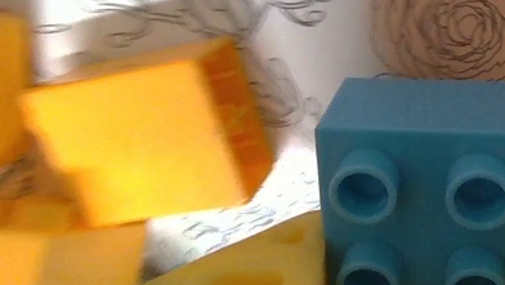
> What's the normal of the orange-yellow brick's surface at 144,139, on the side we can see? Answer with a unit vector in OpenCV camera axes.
(-0.39, 0.45, -0.80)
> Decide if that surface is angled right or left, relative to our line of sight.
left
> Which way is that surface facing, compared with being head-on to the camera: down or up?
down
